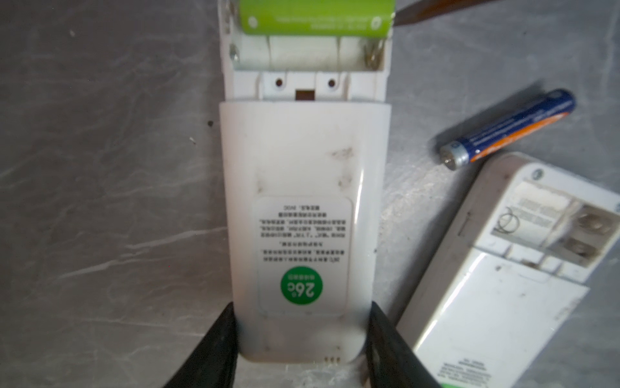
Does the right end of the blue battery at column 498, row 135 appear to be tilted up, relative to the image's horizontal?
Yes
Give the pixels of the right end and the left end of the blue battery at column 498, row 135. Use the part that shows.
column 574, row 97 and column 443, row 162
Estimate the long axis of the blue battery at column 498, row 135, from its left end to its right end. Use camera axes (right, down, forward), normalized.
(0.89, -0.43, -0.11)
